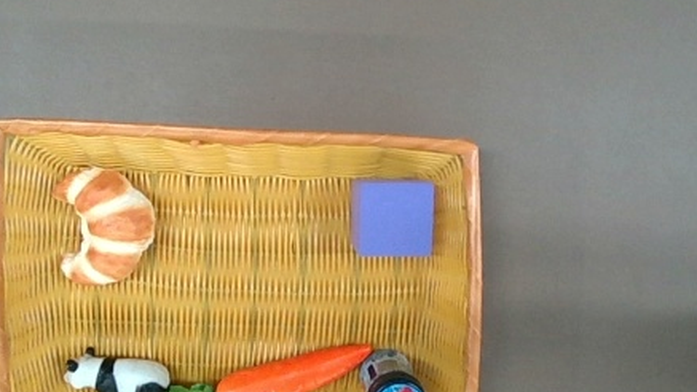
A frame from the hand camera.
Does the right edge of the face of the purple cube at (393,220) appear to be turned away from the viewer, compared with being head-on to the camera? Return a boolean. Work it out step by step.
Normal (right, down, forward): x=0.08, y=0.01, z=-1.00
Result: true

